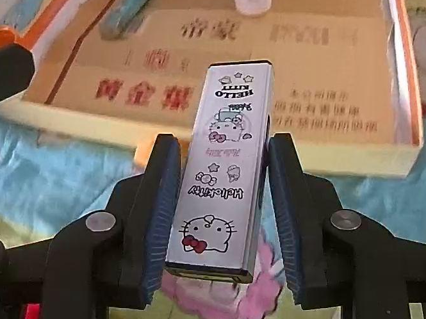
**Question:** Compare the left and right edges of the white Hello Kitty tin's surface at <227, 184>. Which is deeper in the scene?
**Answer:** left

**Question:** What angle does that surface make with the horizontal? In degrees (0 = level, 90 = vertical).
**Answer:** 4 degrees

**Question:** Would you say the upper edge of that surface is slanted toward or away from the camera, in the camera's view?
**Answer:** away

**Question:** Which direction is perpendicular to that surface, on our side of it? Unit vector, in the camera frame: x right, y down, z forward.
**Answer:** x=-0.21, y=-0.51, z=-0.83

